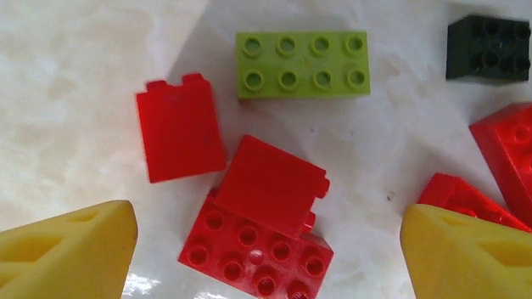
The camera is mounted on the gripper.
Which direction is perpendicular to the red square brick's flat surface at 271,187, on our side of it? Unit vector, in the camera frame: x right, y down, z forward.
[0.06, 0.06, -1.00]
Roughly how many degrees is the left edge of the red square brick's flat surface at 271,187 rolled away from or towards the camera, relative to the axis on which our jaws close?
towards by 4°
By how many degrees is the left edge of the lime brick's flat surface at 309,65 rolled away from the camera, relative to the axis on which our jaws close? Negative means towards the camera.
-6
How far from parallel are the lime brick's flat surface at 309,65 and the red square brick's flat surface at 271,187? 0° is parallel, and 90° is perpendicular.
2°
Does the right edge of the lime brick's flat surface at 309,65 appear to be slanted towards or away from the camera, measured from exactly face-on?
away
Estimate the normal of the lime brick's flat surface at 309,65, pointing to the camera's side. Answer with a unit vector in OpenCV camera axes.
[0.09, 0.06, -0.99]
